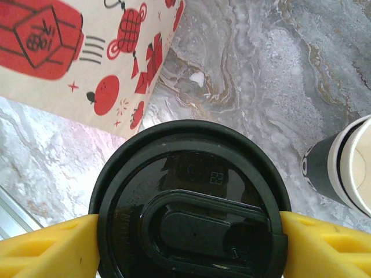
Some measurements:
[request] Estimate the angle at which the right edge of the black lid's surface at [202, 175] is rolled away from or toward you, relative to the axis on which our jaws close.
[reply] 3° toward me
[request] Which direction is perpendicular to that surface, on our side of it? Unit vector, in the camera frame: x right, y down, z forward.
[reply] [-0.07, -0.11, -0.99]
